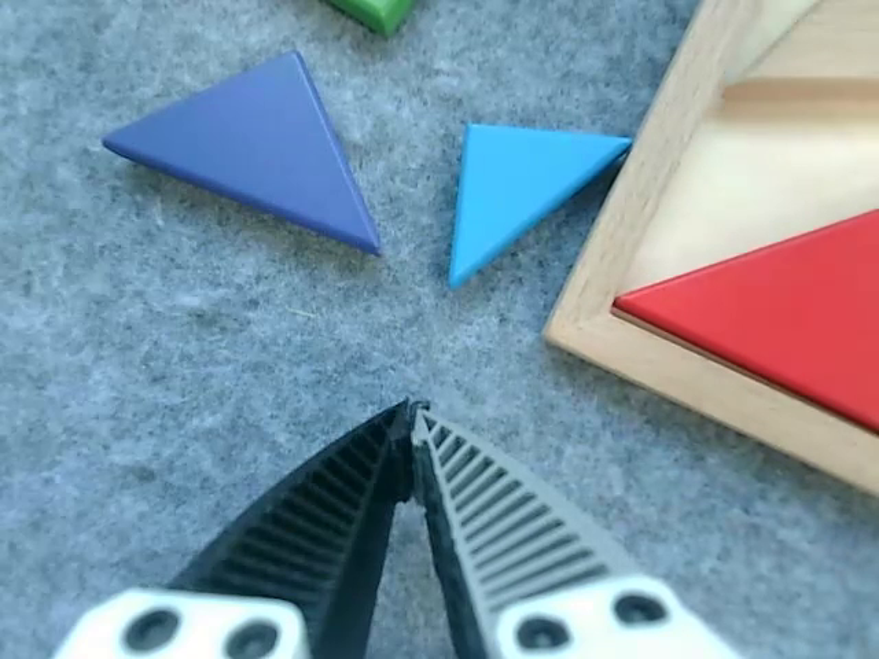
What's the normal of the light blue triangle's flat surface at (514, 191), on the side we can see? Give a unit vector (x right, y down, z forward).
[-0.08, -0.08, -0.99]
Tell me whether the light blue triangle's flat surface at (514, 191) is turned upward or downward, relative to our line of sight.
Up.
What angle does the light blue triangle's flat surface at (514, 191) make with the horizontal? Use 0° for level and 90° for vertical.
1 degree.
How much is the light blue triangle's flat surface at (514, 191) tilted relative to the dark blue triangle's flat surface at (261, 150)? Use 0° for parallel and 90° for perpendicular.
3 degrees.
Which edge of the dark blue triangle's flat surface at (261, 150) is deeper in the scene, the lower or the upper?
Upper.
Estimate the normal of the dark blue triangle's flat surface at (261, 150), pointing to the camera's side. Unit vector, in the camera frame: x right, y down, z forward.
[-0.03, -0.10, -0.99]
